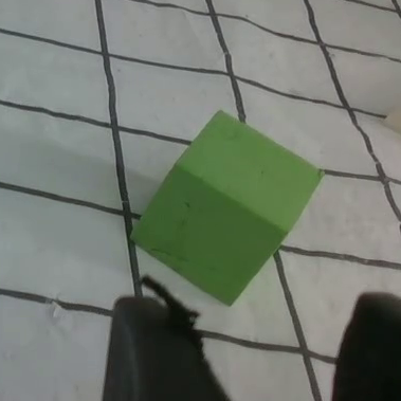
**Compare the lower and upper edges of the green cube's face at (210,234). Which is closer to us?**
Upper.

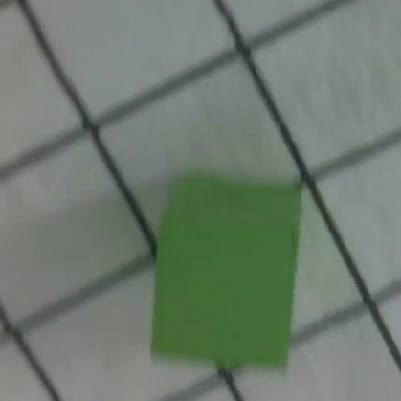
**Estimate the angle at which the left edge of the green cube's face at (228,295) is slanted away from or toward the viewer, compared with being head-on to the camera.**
6° away.

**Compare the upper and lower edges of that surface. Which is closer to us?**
Upper.

